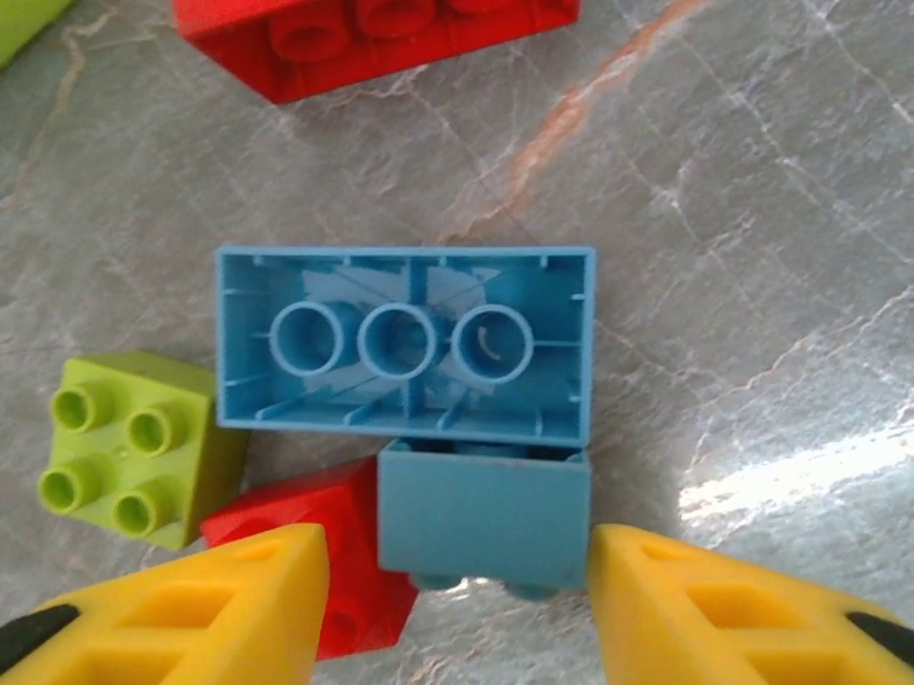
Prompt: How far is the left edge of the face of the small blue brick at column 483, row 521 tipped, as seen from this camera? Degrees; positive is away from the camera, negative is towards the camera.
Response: 8

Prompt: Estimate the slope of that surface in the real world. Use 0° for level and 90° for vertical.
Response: 1 degree

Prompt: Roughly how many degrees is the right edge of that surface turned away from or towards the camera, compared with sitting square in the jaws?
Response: 9 degrees towards

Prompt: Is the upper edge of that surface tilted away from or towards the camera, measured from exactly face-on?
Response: Towards

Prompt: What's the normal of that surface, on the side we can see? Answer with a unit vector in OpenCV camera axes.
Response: x=-0.17, y=0.07, z=-0.98

